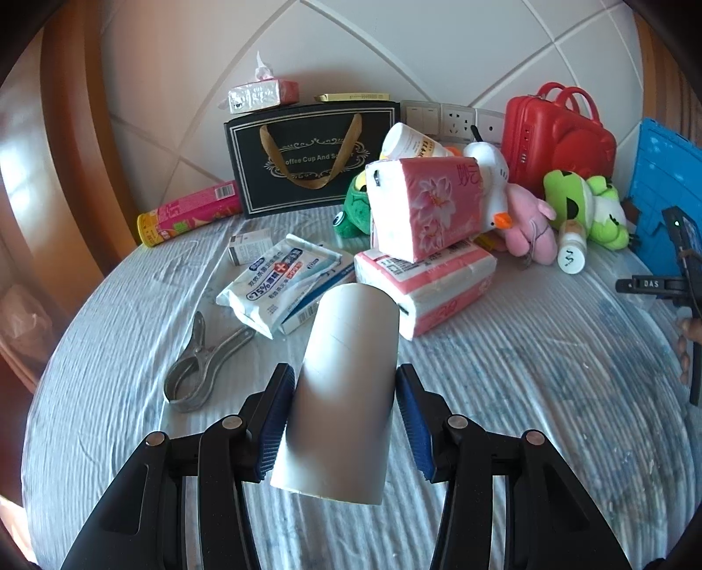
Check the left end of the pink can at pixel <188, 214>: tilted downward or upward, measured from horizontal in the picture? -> Down
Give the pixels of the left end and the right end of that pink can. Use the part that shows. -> <140, 237> and <239, 194>
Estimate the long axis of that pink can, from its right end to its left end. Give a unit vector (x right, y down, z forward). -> [-0.89, 0.35, -0.30]
